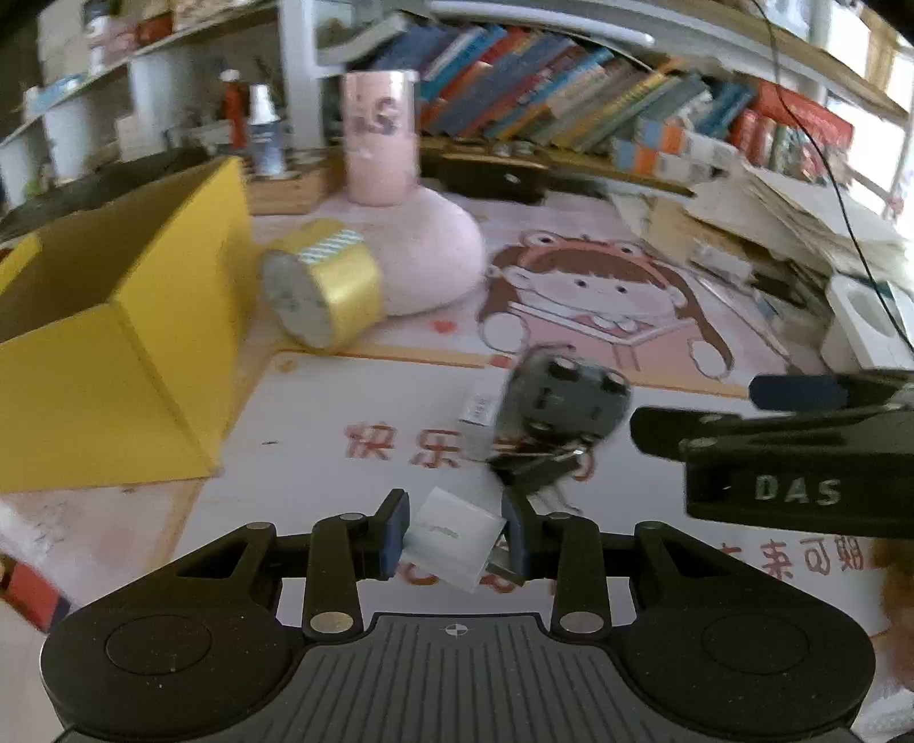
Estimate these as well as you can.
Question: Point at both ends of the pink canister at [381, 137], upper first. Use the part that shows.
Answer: [380, 69] and [384, 205]

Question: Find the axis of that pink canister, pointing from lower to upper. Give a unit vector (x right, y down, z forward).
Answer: x=0.03, y=-0.74, z=-0.67

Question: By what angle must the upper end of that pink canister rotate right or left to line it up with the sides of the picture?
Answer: turn it 2 deg right

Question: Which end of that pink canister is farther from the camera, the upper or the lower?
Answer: the lower end

